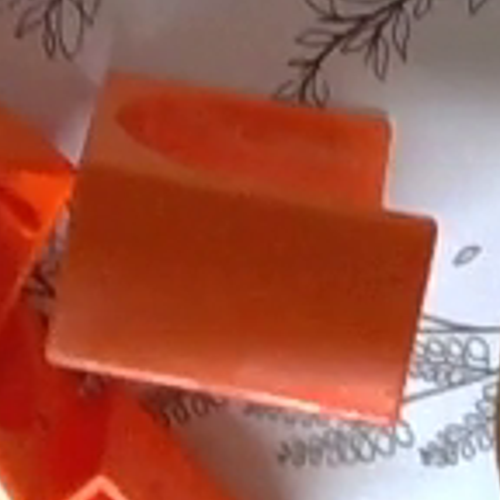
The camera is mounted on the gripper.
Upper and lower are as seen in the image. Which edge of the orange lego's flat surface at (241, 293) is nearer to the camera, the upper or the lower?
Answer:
Upper
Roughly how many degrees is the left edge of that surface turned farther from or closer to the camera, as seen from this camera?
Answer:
Closer by 2 deg
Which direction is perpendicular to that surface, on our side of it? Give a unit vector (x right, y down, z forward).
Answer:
(0.04, 0.28, -0.96)
